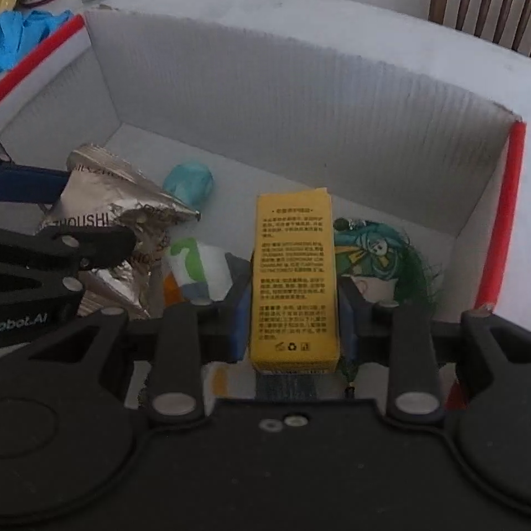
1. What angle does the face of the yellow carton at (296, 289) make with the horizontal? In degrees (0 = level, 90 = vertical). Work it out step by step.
Normal (right, down, forward): x=-0.14, y=-0.44, z=-0.89
Up: x=-0.08, y=-0.42, z=-0.90
Result: 3 degrees
